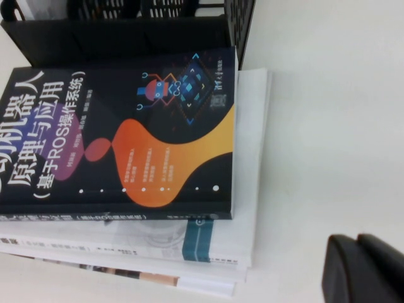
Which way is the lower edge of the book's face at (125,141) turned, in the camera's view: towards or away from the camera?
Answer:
towards the camera
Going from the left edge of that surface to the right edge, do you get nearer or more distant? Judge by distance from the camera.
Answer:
nearer
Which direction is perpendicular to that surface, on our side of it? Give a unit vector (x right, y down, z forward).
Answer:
[-0.19, -0.54, -0.82]
